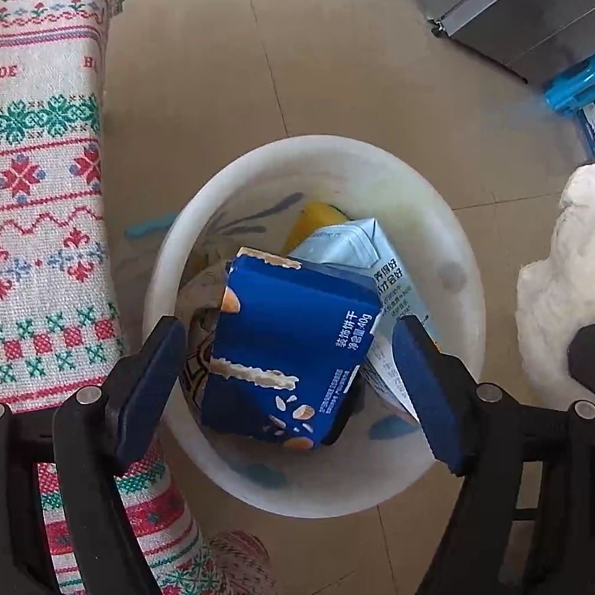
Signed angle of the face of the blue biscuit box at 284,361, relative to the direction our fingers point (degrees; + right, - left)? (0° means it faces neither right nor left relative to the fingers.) 0
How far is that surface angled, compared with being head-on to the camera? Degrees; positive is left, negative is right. 0
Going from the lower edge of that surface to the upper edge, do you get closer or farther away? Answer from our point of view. Closer.
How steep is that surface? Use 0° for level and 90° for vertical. 40 degrees.
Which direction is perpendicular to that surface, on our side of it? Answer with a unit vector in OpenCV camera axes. x=0.03, y=0.38, z=-0.92
